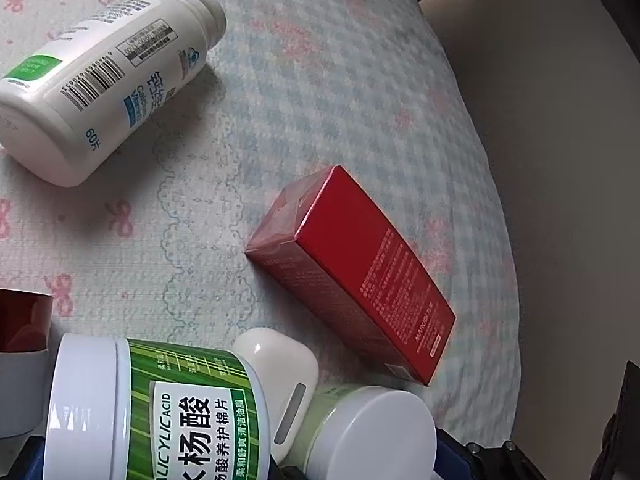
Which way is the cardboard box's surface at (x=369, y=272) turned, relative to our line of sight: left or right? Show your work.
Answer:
Normal (right, down, forward): x=0.60, y=-0.13, z=-0.79
Result: Right.
